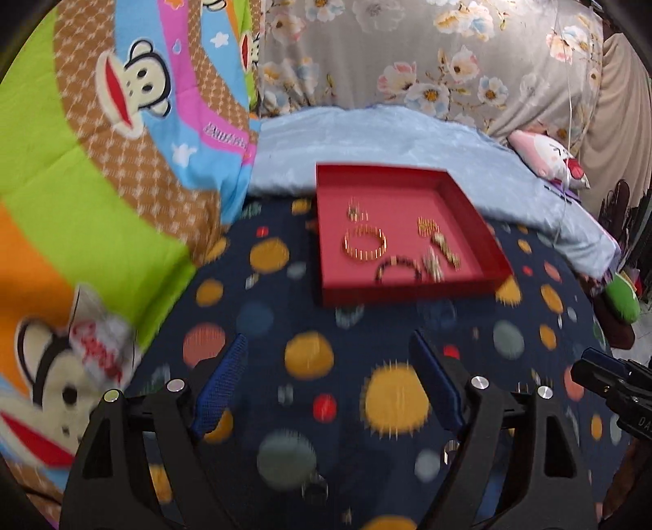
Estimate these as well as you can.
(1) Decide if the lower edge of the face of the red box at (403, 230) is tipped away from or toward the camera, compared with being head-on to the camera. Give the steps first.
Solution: Normal (right, down, forward): [0.03, -0.64, -0.77]
Result: toward
